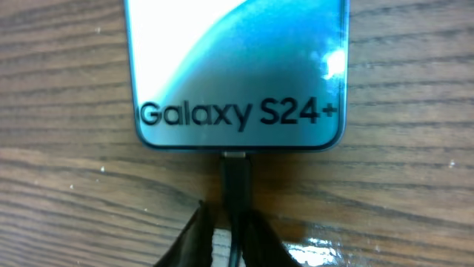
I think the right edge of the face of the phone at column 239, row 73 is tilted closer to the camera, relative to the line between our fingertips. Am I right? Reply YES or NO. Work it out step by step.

Normal (right, down, forward): [-0.14, 0.15, -0.98]
Line between the fingertips: [1.00, 0.01, 0.00]
Result: YES

